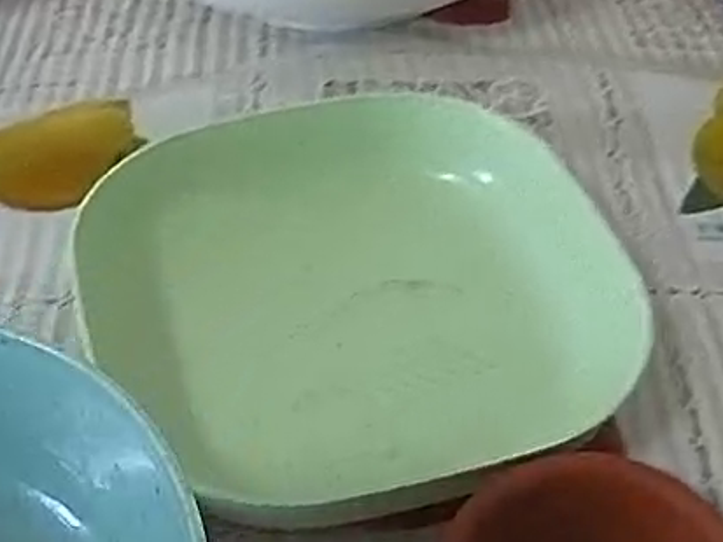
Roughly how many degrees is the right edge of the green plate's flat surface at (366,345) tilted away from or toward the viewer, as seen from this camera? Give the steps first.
Normal (right, down, forward): [-0.01, -0.71, -0.70]
Result: 1° toward
